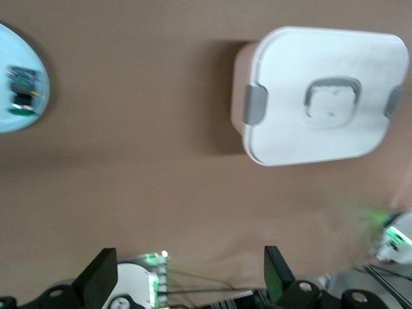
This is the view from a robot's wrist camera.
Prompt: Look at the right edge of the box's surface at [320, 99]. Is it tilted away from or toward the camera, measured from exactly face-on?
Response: Away from the camera

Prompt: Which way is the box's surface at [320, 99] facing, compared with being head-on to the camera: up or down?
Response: Down

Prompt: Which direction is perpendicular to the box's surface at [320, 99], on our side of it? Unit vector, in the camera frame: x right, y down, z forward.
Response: (0.34, 0.39, -0.86)

